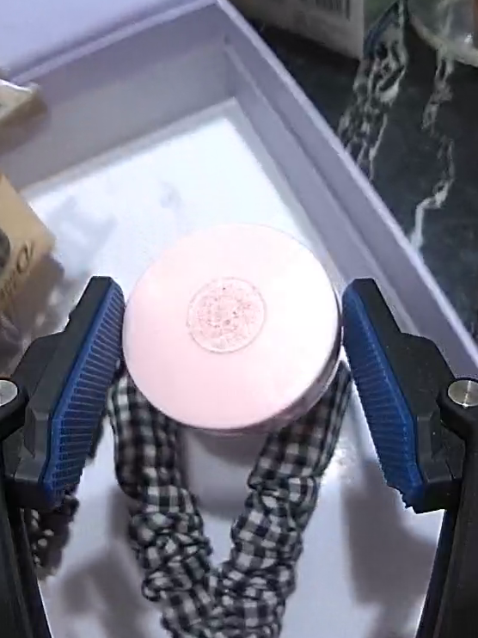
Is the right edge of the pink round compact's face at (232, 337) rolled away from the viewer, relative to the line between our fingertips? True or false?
false

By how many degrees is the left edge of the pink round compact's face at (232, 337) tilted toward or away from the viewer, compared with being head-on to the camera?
14° away from the viewer

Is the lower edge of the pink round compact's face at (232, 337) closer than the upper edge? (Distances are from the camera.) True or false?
true

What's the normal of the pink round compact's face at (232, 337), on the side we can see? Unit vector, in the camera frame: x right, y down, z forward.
(-0.23, -0.29, -0.93)

